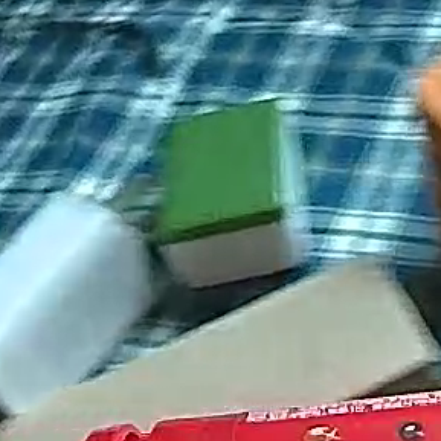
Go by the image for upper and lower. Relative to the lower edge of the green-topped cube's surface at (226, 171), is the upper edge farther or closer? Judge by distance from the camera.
farther
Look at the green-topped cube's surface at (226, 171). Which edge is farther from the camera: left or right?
left
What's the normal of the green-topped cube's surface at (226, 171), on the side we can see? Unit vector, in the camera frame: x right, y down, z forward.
[-0.29, -0.67, -0.69]
